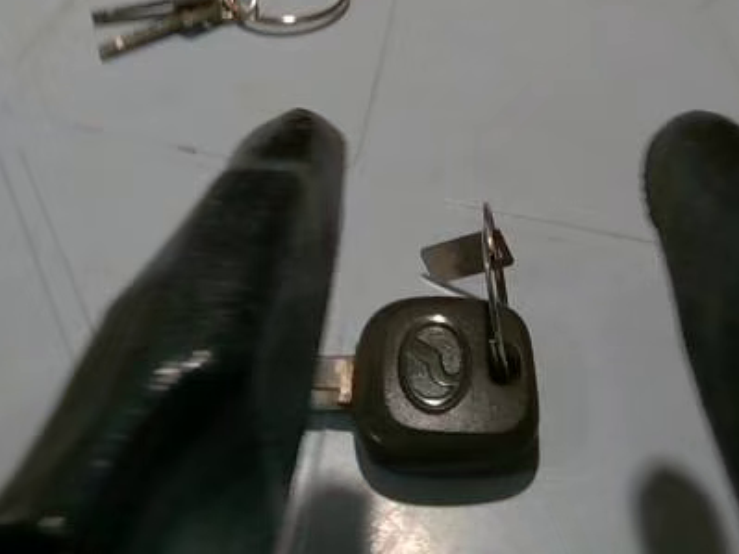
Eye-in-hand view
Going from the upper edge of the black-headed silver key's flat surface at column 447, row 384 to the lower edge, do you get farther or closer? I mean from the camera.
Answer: Closer
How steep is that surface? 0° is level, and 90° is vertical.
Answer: 4 degrees
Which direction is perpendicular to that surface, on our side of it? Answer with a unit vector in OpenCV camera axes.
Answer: [-0.09, -0.59, -0.80]
